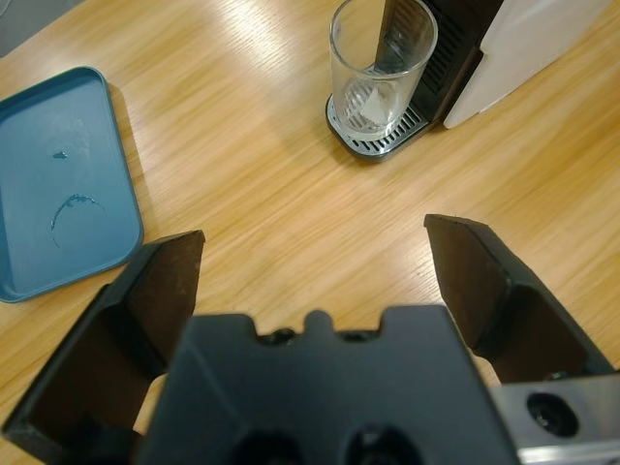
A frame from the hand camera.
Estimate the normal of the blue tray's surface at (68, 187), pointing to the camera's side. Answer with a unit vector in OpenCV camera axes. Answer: [-0.07, -0.23, -0.97]
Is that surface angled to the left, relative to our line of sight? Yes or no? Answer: yes
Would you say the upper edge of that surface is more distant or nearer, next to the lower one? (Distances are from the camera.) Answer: more distant
